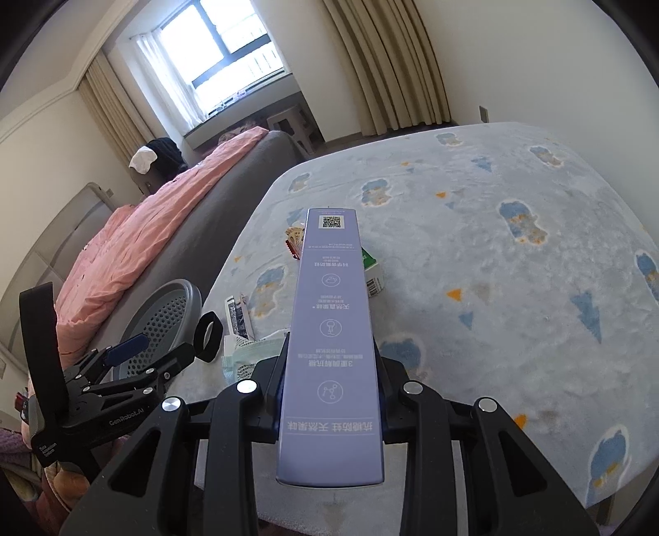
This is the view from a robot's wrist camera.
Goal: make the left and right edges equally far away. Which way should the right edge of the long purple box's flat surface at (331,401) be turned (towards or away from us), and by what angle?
turn it towards us by 1 degree
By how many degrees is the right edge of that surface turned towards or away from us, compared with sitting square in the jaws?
0 degrees
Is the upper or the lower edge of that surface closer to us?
lower
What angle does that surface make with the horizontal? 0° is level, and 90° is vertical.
22 degrees
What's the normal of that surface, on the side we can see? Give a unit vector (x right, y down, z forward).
[0.00, -0.76, -0.65]
